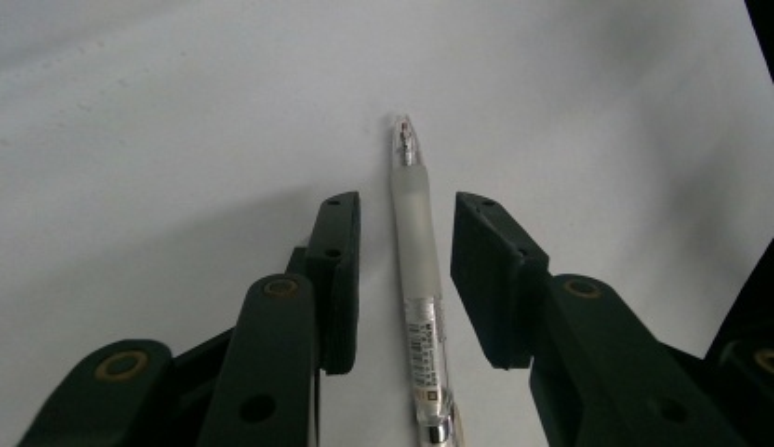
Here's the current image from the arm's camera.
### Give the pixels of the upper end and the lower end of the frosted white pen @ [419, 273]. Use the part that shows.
[402, 116] and [437, 445]

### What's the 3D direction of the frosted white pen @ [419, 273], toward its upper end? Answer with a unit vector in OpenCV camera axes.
x=-0.10, y=-0.99, z=0.04

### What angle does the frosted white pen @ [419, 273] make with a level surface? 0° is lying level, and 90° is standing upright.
2°

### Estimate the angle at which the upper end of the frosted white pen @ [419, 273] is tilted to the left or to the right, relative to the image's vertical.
to the left by 6°

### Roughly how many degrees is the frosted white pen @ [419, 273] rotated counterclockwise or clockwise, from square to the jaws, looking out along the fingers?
counterclockwise by 6°

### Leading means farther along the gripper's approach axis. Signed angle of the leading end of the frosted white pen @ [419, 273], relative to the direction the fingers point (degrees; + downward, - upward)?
-70

